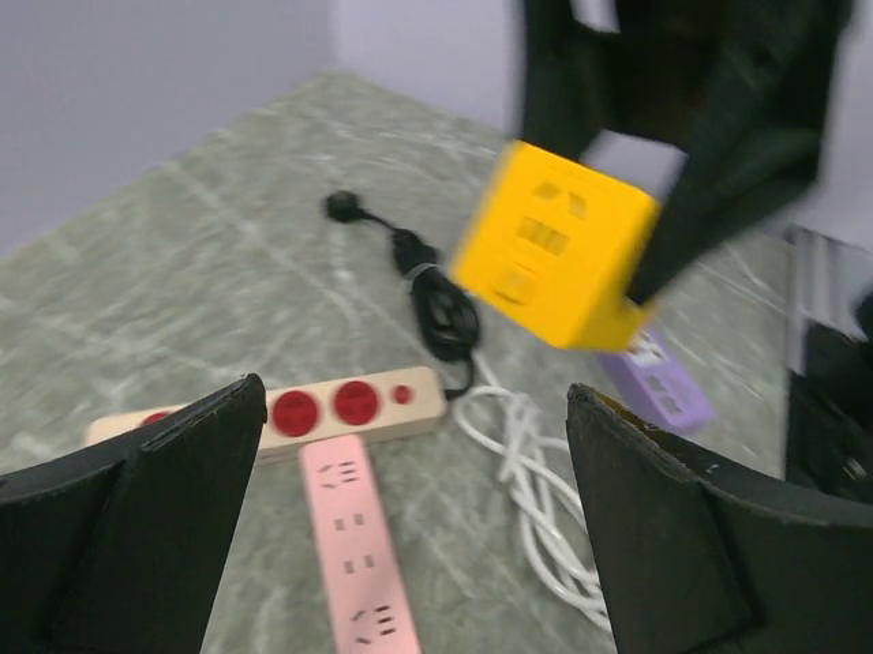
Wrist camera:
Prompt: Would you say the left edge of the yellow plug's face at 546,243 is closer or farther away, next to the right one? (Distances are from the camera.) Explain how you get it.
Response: Normal (right, down, forward): (-0.59, -0.05, -0.81)
Result: Farther away

